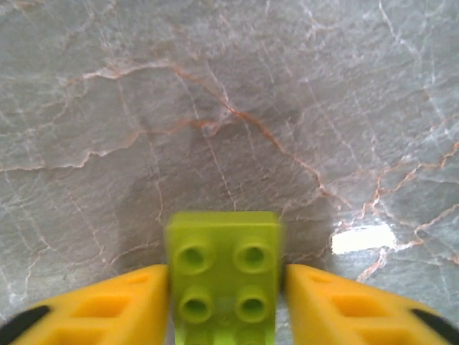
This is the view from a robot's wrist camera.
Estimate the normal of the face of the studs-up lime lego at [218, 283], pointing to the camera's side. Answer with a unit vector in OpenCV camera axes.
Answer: [0.00, 0.19, -0.98]
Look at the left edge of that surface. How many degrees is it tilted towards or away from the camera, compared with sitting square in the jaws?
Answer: 0 degrees
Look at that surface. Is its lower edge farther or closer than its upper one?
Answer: Farther
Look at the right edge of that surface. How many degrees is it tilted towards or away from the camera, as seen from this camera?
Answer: 2 degrees towards
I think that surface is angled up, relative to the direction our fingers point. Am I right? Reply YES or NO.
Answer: YES
